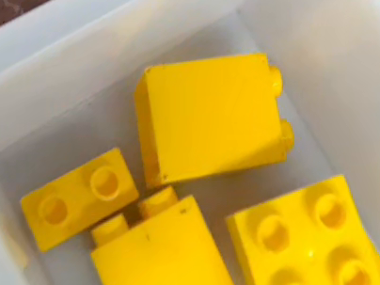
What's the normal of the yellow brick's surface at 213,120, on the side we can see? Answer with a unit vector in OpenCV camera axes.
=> [0.19, -0.12, -0.98]
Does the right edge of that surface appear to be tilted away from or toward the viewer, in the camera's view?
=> away from the viewer
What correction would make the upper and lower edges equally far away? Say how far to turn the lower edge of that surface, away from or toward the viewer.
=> turn it 9° away from the viewer
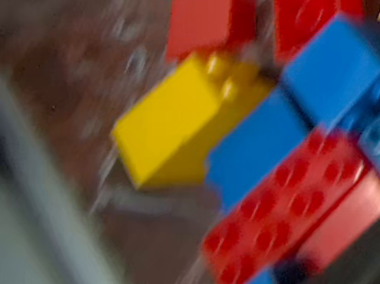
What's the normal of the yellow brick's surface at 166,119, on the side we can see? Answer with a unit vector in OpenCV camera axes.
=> [-0.69, -0.12, -0.71]
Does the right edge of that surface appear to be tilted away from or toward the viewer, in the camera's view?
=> toward the viewer
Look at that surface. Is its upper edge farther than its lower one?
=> yes
